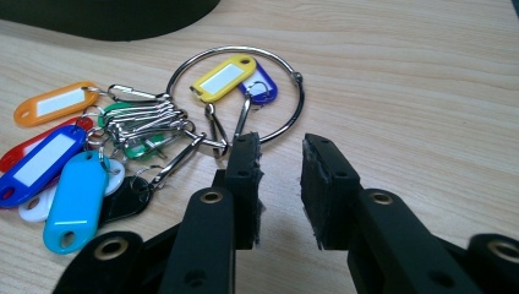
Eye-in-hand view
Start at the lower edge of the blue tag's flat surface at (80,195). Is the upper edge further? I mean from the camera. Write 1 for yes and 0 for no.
1
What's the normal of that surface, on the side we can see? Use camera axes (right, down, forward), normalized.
(0.03, -0.49, -0.87)
